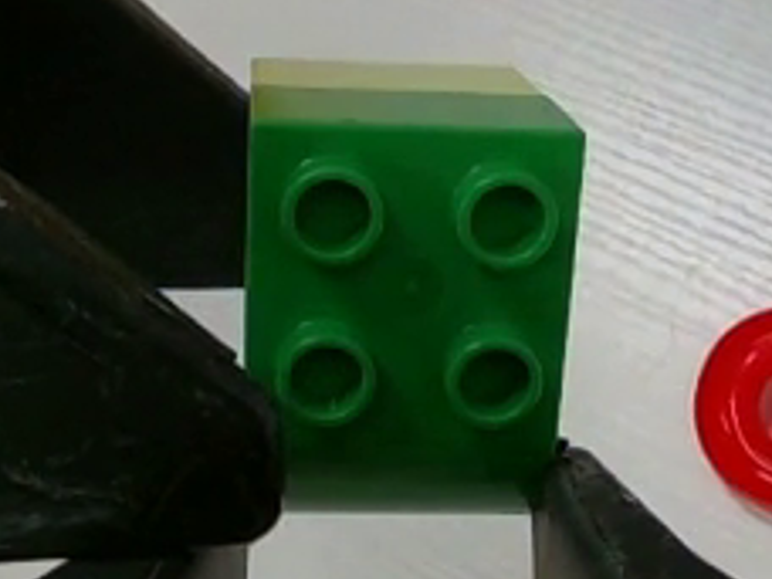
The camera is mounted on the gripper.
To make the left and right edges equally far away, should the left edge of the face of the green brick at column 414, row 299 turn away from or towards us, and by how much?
Turn it away from us by 3°.
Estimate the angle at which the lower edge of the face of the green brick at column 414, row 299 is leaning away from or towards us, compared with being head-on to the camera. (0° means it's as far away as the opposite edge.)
Away by 17°.
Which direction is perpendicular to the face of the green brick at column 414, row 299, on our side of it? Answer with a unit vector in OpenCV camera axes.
x=0.03, y=0.28, z=-0.96
